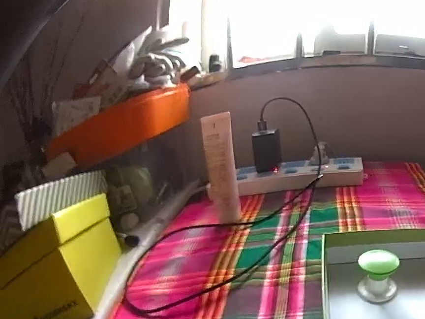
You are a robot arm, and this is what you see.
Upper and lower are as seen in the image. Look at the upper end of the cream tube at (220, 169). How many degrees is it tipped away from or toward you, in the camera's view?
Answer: toward by 10°
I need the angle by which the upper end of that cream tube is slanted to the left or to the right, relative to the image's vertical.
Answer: left by 8°
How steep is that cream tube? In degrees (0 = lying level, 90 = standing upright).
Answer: 85°
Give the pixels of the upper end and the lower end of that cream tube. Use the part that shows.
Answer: (214, 114) and (230, 224)
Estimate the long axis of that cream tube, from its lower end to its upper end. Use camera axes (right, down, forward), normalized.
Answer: x=-0.19, y=-0.97, z=-0.13
